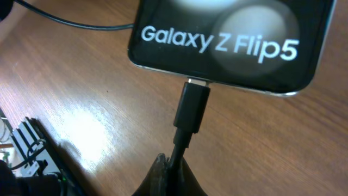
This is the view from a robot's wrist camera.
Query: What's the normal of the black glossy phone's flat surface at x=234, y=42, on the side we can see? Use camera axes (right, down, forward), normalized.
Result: x=-0.33, y=-0.09, z=-0.94
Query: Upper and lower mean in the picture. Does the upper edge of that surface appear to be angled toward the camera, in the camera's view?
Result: no
